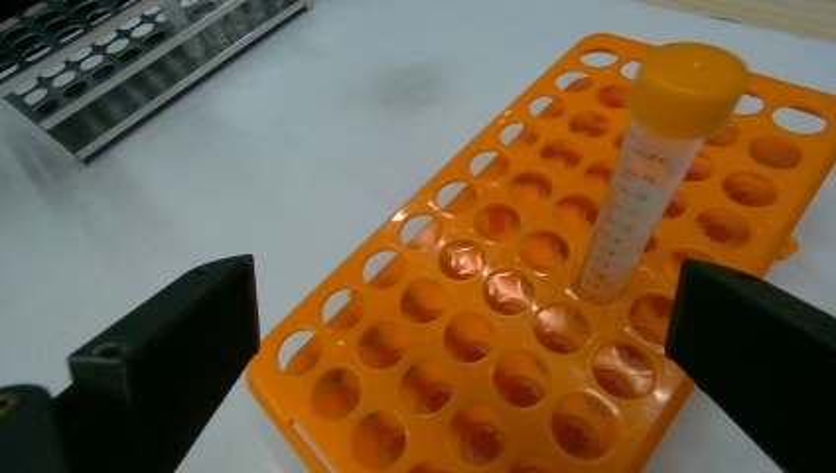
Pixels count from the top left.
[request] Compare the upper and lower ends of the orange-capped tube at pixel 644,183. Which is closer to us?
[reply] the upper end
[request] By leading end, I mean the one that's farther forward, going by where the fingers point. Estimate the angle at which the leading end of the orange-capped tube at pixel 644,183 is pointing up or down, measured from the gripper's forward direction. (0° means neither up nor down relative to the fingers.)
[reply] down by 55 deg
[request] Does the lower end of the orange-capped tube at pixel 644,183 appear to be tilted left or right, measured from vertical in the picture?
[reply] left
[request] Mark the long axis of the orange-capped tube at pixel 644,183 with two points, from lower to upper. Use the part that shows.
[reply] 591,301 and 706,44
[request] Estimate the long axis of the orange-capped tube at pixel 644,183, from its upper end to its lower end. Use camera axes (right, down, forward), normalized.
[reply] (0.11, 0.59, 0.80)
